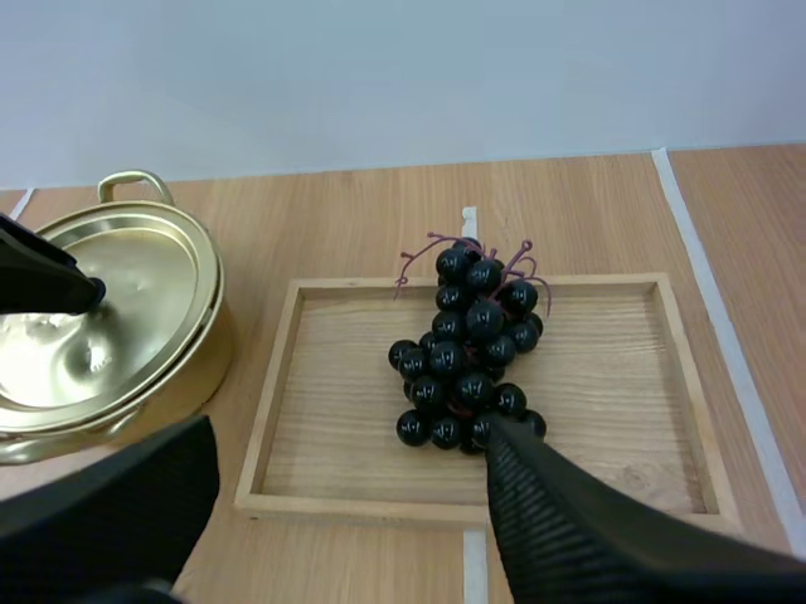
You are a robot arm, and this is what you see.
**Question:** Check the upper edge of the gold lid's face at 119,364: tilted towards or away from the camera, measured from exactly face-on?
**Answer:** Away.

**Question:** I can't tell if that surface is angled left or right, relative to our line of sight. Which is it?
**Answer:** Left.

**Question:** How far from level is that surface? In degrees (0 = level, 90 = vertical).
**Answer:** 4 deg.

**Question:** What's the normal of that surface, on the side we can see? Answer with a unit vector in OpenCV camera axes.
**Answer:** x=-0.11, y=-0.54, z=-0.83

